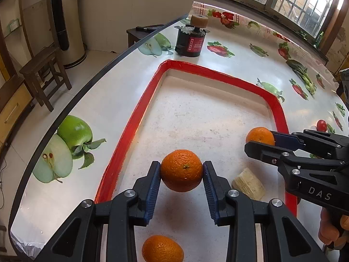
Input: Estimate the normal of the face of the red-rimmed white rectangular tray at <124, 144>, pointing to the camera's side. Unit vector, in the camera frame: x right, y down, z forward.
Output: [0.96, 0.12, -0.24]
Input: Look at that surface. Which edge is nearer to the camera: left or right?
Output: The left edge
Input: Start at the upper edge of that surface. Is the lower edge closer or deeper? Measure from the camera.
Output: Deeper
